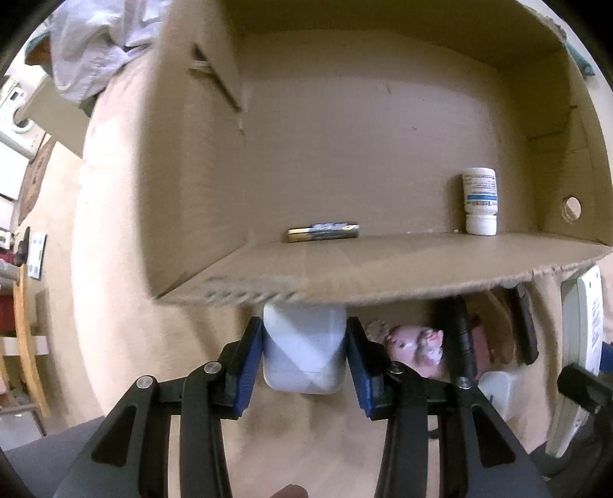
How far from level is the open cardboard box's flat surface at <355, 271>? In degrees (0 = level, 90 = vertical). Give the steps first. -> Normal (right, down, forward): (-0.05, -0.98, -0.18)
Up: (-0.02, -0.24, -0.97)
Result: 66 degrees
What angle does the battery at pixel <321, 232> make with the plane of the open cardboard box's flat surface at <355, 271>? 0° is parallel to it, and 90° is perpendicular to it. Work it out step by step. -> Ends: right <359, 229>; left <282, 236>
Axis, left to right (right, down, forward): (1.00, -0.09, -0.01)
Other normal: (-0.05, -0.98, -0.18)
Result: 2 degrees
